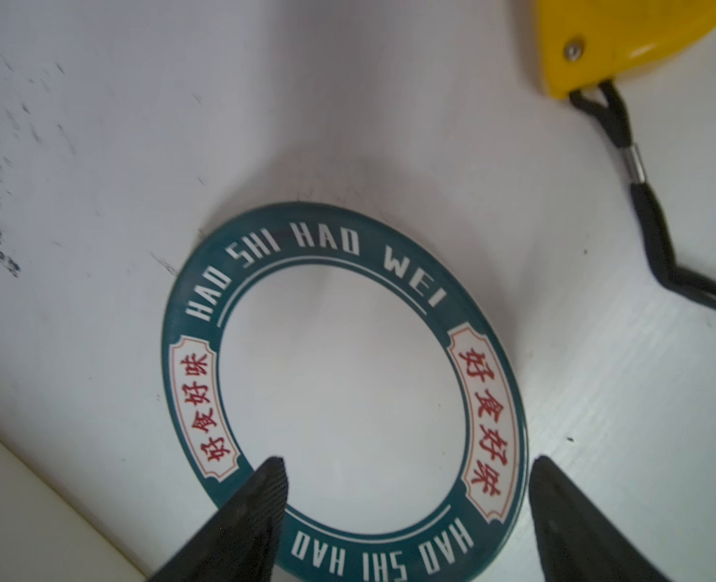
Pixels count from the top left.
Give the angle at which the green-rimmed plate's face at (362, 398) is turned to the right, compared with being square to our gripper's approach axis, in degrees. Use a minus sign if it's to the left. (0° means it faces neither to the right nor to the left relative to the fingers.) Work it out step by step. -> Normal (right, down, forward): [-0.43, 0.23, -0.87]
Fingers: [0.14, -0.46, 0.88]
Result: -17
